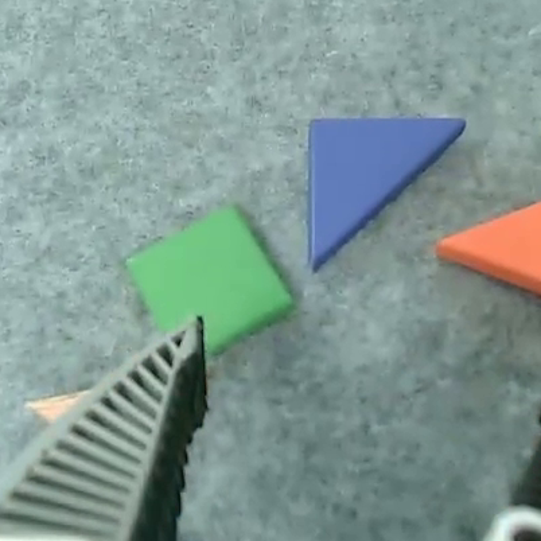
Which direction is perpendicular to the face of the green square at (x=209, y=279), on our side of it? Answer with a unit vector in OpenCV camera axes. (-0.06, -0.35, -0.94)
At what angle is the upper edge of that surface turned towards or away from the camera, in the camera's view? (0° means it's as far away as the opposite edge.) Away by 20°.
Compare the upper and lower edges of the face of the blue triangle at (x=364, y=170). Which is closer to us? Lower.
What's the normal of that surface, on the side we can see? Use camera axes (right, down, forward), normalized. (-0.03, -0.38, -0.92)
